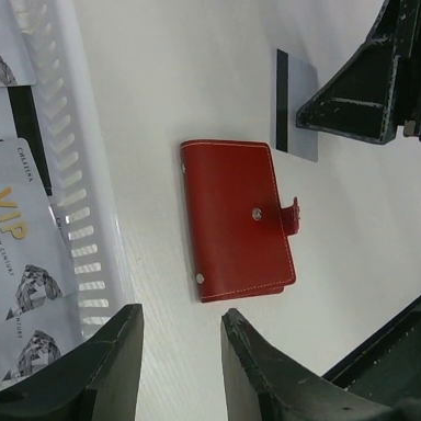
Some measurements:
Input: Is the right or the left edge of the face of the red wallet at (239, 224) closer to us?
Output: Left
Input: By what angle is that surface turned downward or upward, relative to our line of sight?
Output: 13° up
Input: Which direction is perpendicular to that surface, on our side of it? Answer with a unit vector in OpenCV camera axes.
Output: (0.57, -0.20, -0.80)
